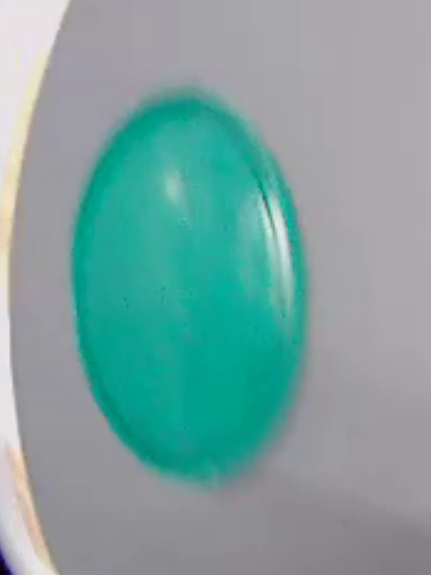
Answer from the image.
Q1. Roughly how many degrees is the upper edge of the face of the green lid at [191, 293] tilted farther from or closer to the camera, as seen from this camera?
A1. 1 degree closer to the camera

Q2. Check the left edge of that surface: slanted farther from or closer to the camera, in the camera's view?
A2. Farther from the camera

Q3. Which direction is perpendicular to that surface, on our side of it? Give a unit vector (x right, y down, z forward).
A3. [-0.57, 0.00, -0.82]

